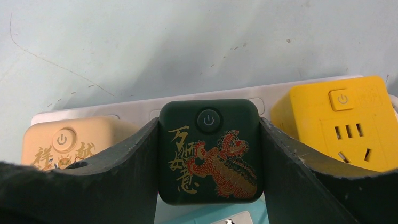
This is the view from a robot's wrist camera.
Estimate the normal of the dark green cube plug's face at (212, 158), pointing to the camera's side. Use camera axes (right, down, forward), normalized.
(-0.07, -0.13, -0.99)
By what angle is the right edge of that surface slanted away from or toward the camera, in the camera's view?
toward the camera by 1 degree
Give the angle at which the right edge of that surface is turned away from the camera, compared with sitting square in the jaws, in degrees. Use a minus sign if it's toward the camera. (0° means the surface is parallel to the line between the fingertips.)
-1
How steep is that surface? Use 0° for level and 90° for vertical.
3 degrees
